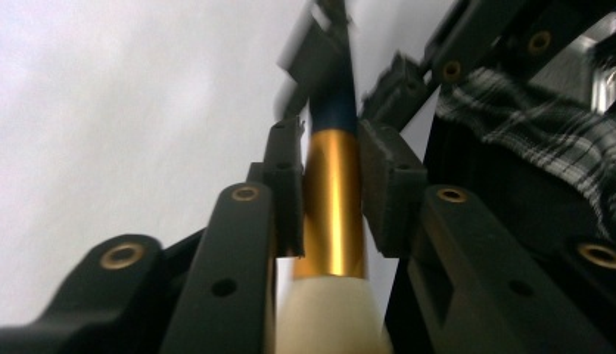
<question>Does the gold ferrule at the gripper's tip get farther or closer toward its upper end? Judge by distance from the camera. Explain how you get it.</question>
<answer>Ends: upper column 329, row 130; lower column 335, row 278
Axis, lower to upper (right, down, forward): x=-0.02, y=-0.97, z=0.25
Result: farther</answer>
